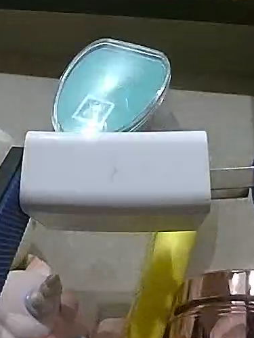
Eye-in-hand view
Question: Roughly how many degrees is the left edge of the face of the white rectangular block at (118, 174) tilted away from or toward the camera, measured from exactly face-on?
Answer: 5° away from the camera.

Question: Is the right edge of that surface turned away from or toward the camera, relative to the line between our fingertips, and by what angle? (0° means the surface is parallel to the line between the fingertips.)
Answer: 2° toward the camera.

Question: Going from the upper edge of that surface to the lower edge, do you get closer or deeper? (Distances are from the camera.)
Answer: Closer.

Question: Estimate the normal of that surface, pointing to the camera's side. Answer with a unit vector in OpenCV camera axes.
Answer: [-0.07, -0.27, -0.96]

